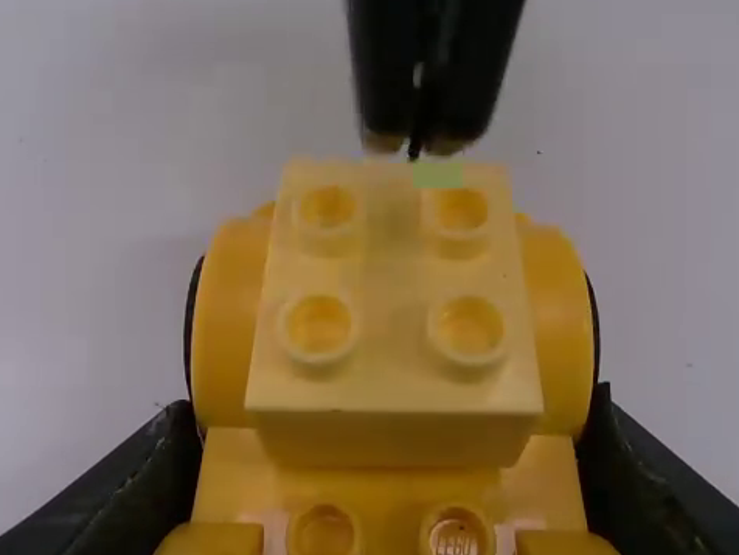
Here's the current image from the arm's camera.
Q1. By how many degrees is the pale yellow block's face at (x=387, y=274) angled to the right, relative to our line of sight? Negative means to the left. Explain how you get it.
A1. Normal (right, down, forward): x=0.00, y=-0.51, z=-0.86
Result: 2

